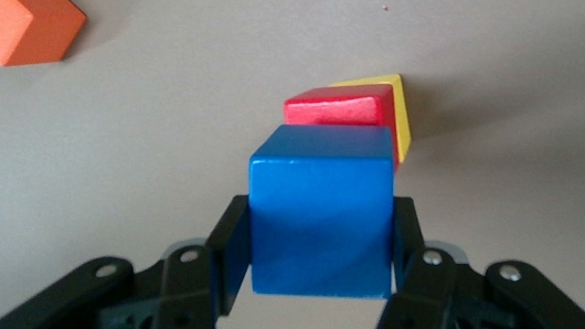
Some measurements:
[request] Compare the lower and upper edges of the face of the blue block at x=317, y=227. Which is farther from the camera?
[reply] Lower.
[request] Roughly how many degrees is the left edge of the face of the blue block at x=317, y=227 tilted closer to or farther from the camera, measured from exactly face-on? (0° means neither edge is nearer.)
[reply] Farther by 10 degrees.
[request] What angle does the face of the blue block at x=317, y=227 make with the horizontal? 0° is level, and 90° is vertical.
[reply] 7 degrees.
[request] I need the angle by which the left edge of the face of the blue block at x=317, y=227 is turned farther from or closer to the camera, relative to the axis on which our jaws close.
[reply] Farther by 5 degrees.
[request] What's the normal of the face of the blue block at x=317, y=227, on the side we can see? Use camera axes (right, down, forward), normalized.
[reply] x=-0.21, y=0.25, z=-0.94
